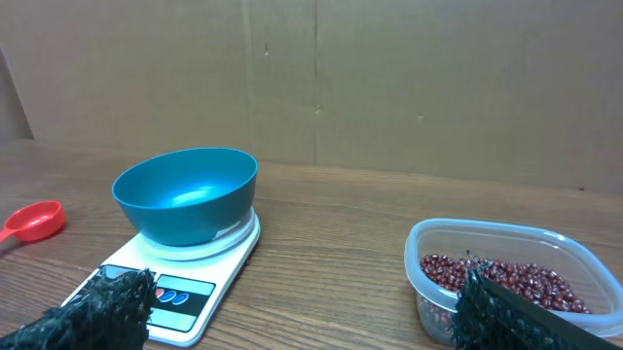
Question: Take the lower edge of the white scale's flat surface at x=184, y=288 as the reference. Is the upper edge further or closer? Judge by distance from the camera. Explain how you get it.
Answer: Normal (right, down, forward): [-0.04, -0.85, -0.52]
Result: further

